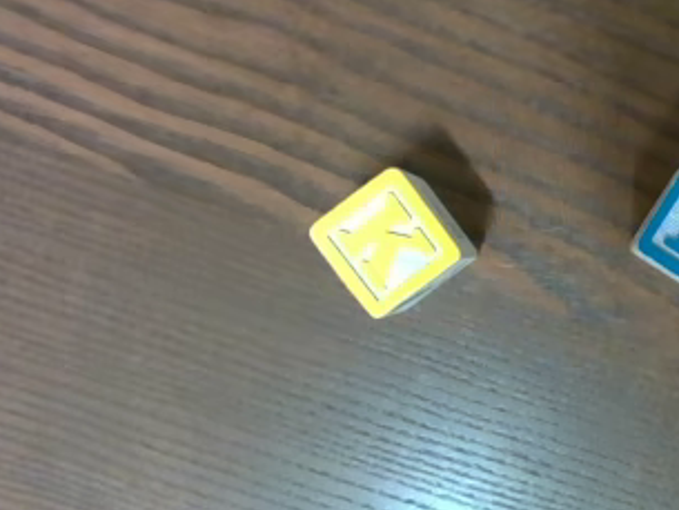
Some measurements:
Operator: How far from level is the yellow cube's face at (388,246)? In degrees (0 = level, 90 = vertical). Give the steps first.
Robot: Normal (right, down, forward): (-0.30, -0.01, -0.95)
Up: (-0.32, 0.00, -0.95)
Result: 1°
